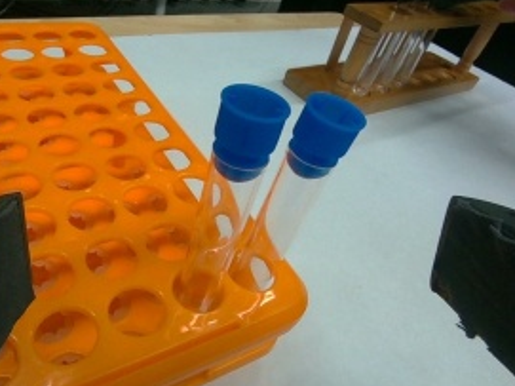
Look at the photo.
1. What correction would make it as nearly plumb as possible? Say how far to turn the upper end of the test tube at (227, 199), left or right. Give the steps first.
Ends: upper (259, 86); lower (195, 311)
Axis, lower to upper (right, down, forward): x=0.25, y=-0.70, z=-0.67
Up: x=0.28, y=-0.73, z=-0.63
Result: Turn it right by 2 degrees
